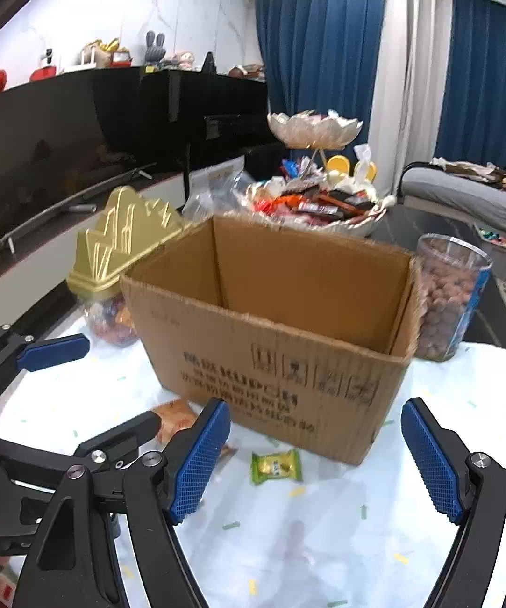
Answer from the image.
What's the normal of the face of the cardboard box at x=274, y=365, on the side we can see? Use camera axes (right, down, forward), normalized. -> x=-0.49, y=0.55, z=-0.67
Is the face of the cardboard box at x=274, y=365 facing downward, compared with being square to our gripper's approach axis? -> Yes
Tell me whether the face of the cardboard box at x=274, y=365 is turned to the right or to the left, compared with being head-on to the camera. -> To the left
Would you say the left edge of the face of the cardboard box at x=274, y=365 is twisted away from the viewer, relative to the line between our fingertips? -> Yes
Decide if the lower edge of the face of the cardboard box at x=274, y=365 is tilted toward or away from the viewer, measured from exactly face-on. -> Away from the viewer
